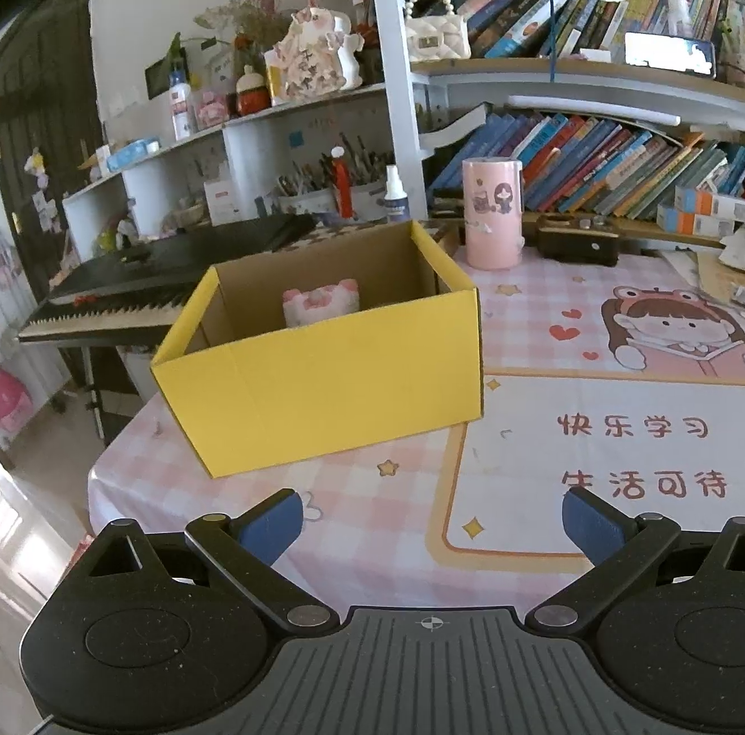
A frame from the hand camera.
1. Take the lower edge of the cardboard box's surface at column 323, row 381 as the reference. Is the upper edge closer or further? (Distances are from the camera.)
Closer.
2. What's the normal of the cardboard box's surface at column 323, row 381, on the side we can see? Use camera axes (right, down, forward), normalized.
x=0.13, y=0.55, z=-0.83
